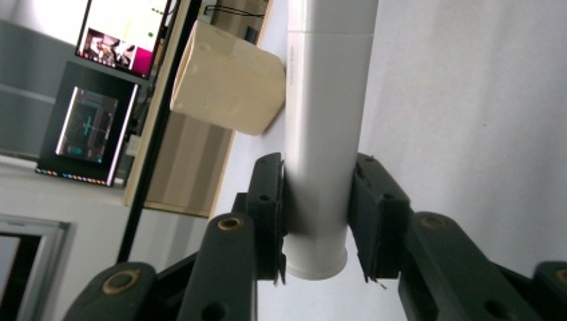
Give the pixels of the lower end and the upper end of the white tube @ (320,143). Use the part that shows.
(312,279) and (328,0)
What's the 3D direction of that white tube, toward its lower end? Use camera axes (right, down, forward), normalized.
x=-0.01, y=0.95, z=0.33
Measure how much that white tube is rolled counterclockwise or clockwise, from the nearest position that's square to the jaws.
1° clockwise
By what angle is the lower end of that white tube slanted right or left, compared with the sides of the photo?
3° left
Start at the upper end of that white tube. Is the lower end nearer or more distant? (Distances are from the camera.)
more distant
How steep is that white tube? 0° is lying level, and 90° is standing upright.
21°
